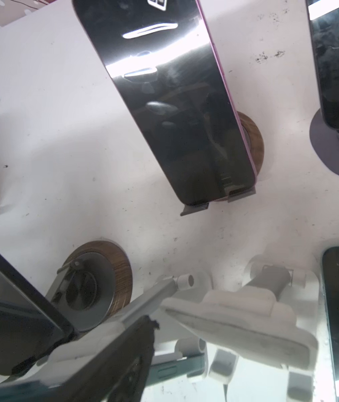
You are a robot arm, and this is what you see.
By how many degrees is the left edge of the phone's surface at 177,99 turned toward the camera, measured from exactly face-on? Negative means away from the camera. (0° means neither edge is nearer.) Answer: -18
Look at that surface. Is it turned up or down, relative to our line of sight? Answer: down
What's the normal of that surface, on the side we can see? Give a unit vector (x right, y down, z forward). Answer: (-0.32, 0.53, -0.79)
